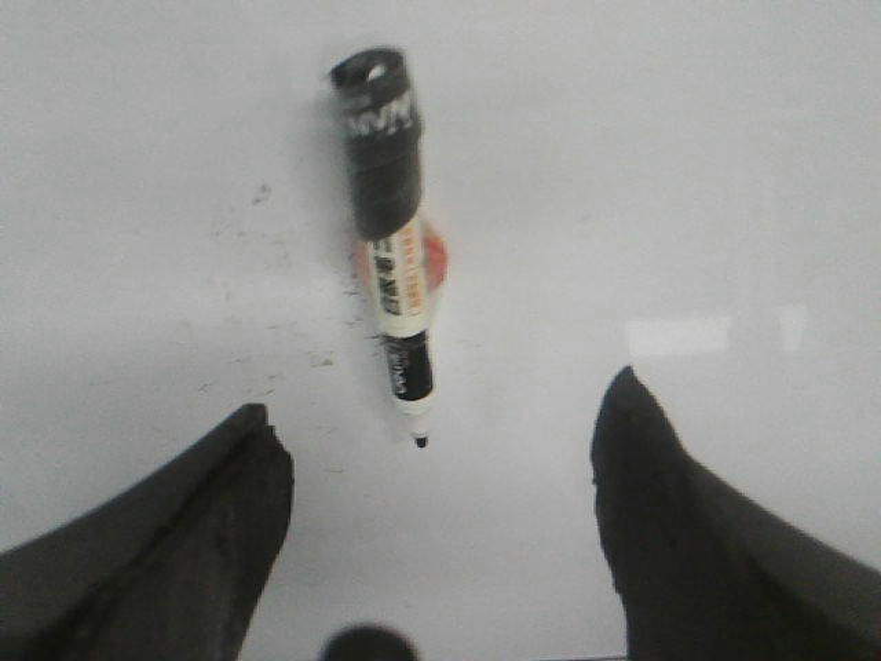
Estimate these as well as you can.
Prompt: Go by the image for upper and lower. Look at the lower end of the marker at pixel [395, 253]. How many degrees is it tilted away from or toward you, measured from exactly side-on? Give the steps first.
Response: Ends: lower [418, 447]; upper [371, 48]
Axis, upper to lower (right, down, forward): (0.05, 0.74, 0.67)
Result: away by 39°

